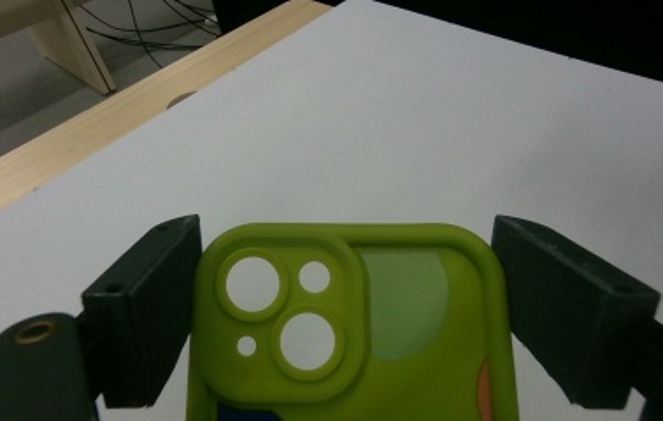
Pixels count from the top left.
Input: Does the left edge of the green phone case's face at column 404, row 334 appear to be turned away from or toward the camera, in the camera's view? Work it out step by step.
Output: Normal (right, down, forward): x=0.12, y=-0.16, z=-0.98
Result: toward the camera
